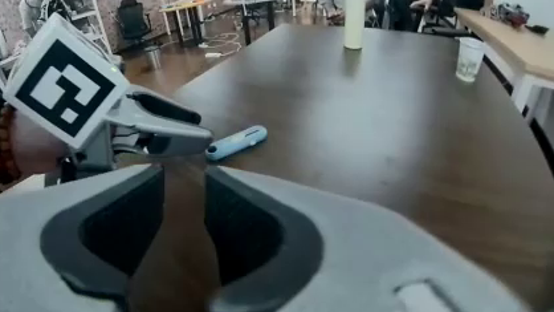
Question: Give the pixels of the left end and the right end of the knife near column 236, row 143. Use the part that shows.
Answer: column 206, row 155 and column 266, row 130

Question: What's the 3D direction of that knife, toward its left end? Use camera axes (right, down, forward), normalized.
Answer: [-0.80, 0.42, -0.44]

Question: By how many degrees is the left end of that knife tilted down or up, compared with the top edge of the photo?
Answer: Down by 23°

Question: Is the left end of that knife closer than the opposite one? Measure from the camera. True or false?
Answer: True

